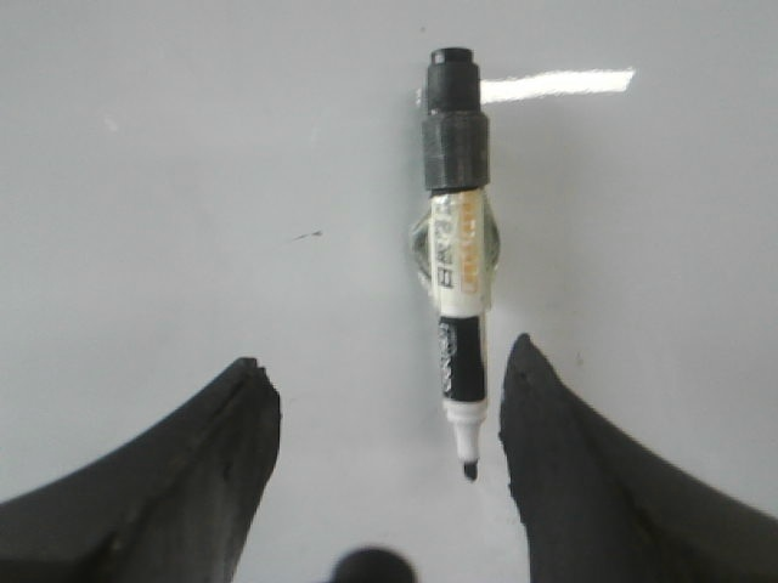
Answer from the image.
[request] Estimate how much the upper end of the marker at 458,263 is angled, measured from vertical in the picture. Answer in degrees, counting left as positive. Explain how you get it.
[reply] Ends: upper 449,48; lower 469,479
Result: 3
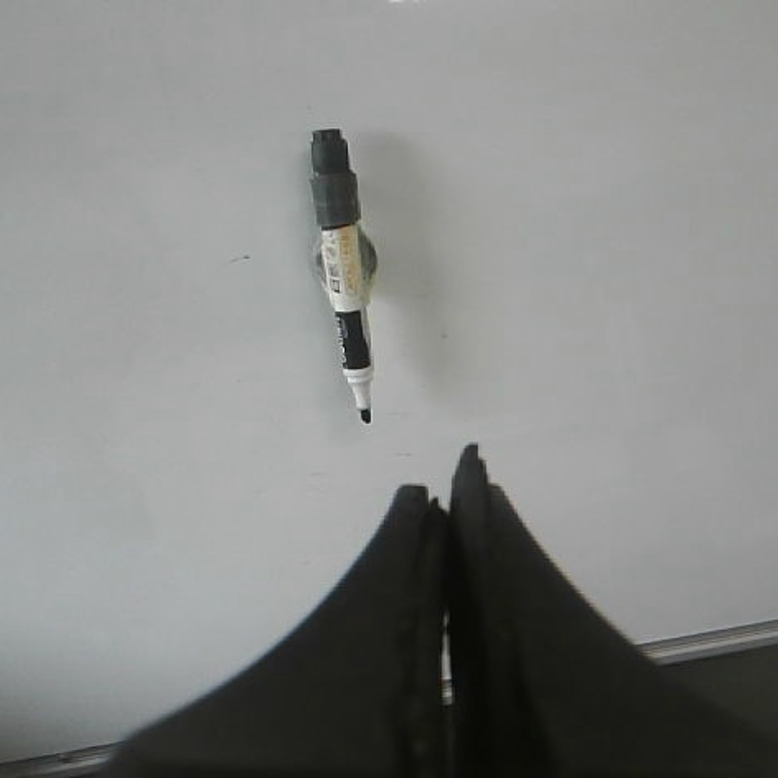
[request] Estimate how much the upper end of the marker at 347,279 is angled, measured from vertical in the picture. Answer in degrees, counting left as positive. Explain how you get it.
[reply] Ends: upper 329,129; lower 364,423
Result: 7
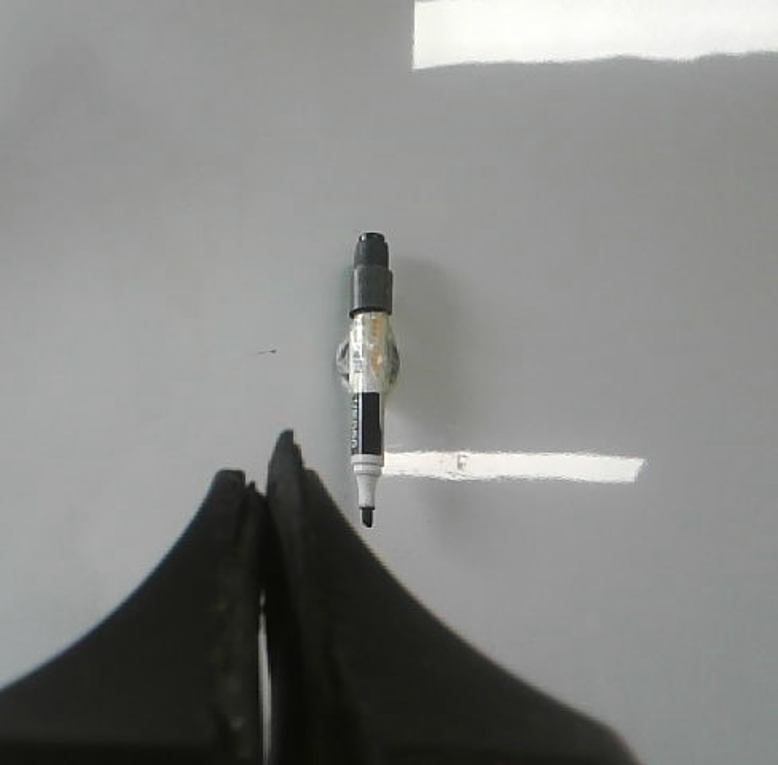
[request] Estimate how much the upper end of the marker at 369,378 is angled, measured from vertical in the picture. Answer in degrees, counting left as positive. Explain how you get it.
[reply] Ends: upper 374,233; lower 365,526
Result: -2
